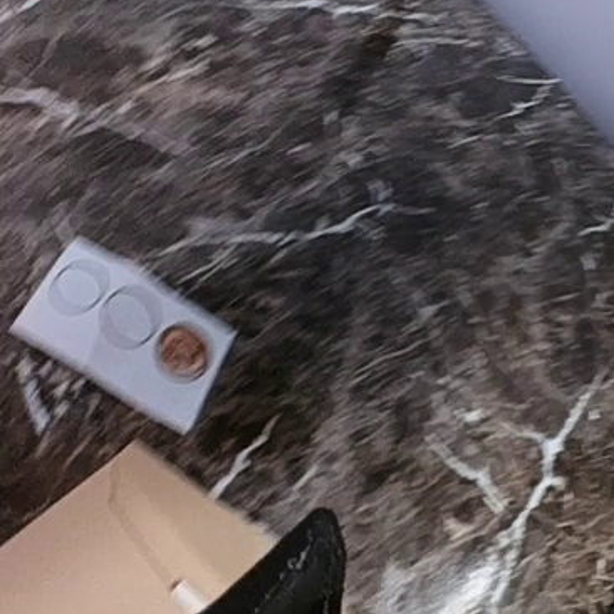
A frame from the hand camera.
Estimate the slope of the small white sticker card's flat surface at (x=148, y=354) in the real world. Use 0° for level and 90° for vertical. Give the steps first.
Normal (right, down, forward): [0.39, -0.39, -0.84]
Up: [0.32, -0.46, -0.83]
Result: 6°
